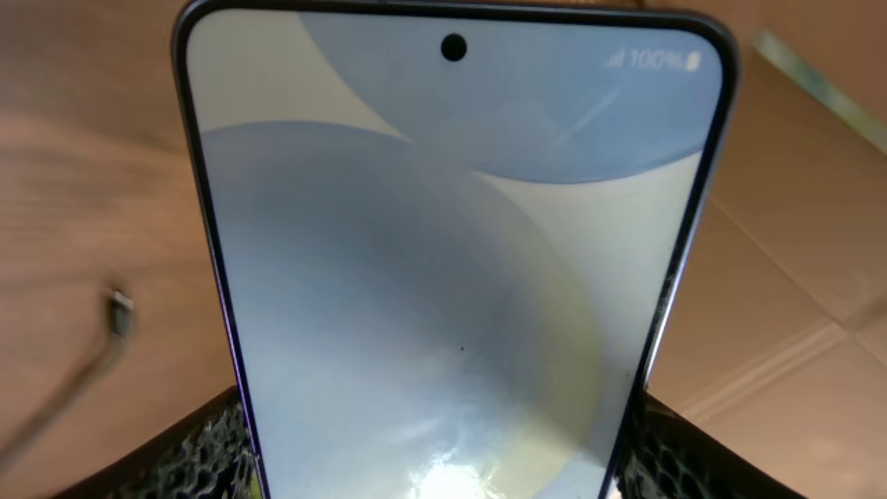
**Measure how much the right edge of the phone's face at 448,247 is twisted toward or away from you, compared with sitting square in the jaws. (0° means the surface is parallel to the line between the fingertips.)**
Toward by 2 degrees.

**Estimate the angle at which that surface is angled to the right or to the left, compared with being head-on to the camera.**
Left by 2 degrees.

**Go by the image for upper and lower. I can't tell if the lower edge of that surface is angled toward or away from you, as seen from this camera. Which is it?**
Away.

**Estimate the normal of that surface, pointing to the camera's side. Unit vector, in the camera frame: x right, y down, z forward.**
x=-0.04, y=0.43, z=-0.90

